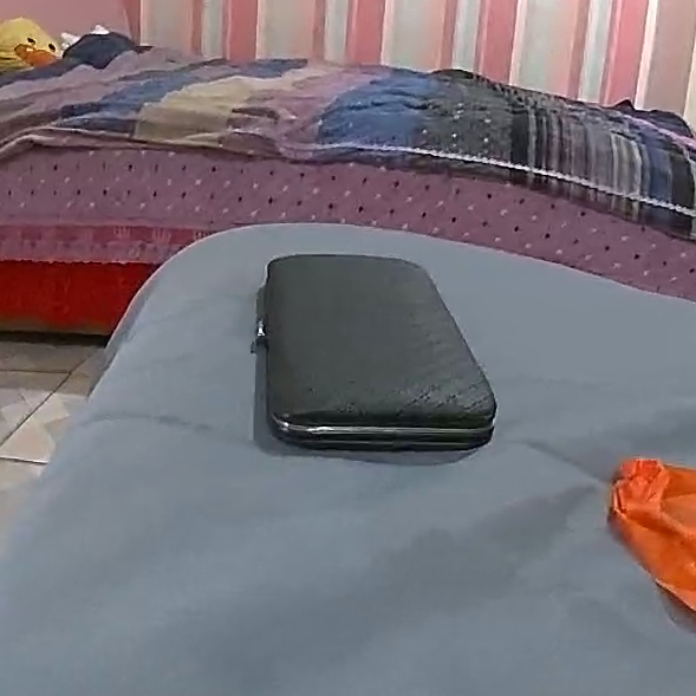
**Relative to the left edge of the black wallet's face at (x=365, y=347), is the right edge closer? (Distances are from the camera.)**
no

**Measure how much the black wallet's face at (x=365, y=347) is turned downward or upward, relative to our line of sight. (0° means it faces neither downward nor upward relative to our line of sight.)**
up by 63°

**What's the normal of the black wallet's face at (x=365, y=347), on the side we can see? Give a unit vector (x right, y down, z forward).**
(0.08, -0.88, -0.46)

